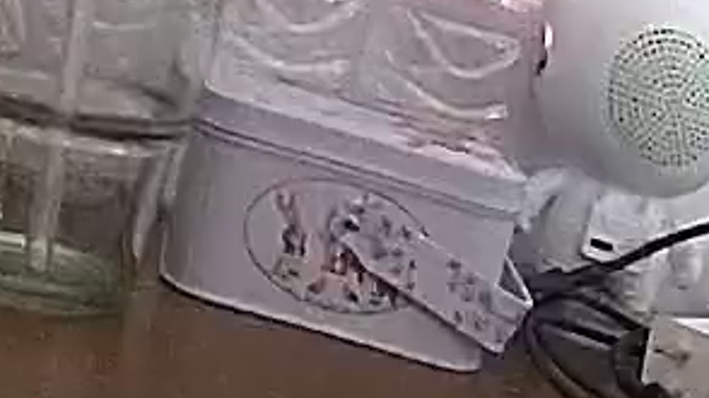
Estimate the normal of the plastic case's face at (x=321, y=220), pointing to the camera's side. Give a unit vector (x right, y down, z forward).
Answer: (0.08, 0.20, -0.98)
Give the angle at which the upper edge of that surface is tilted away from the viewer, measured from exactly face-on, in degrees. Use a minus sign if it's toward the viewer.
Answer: -12
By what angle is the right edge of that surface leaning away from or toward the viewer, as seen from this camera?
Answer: Away by 4°
